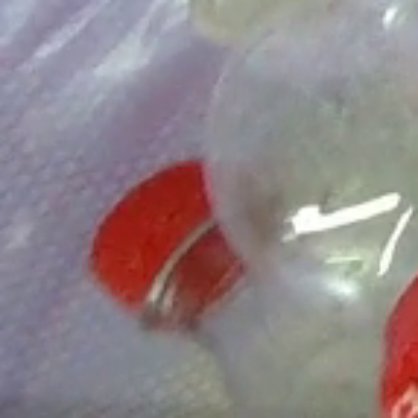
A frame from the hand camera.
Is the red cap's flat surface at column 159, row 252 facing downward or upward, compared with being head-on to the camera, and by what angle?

up by 6 degrees

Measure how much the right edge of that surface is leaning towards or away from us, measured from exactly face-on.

towards by 41 degrees

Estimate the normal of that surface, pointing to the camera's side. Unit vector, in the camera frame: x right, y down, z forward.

(-0.64, -0.10, -0.76)

